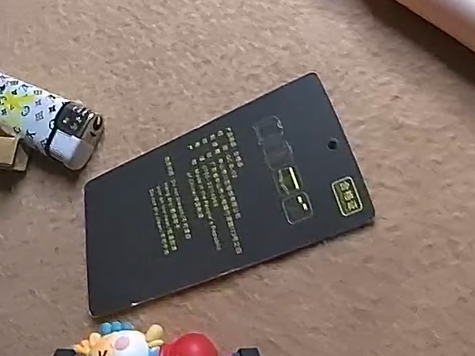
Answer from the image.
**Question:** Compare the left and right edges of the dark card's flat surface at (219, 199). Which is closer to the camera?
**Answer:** the right edge

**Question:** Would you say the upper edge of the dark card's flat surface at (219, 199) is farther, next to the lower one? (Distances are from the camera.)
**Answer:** yes

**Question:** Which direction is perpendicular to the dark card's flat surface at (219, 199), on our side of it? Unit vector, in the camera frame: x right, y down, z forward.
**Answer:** x=-0.34, y=-0.25, z=-0.91

